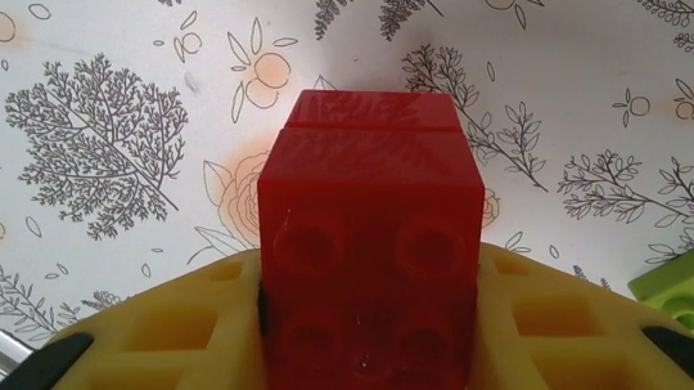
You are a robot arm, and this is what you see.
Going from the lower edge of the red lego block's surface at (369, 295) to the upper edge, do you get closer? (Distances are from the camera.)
yes
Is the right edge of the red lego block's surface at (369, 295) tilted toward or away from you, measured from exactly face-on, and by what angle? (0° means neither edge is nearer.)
3 degrees toward
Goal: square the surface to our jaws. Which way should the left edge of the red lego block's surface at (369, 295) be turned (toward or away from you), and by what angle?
turn it 4 degrees toward me
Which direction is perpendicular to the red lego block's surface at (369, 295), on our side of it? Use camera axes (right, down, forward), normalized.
[-0.08, 0.36, -0.93]
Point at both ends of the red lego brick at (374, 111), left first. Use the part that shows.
(288, 106) and (461, 115)
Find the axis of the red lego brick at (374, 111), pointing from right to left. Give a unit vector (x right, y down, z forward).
[-0.99, -0.07, 0.11]
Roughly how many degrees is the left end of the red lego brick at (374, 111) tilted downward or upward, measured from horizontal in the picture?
3 degrees up
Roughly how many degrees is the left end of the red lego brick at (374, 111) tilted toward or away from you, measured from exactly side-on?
4 degrees away
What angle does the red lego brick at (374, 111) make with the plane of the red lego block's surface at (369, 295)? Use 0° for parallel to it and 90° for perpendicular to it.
3 degrees
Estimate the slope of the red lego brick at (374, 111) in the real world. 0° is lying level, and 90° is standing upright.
3 degrees
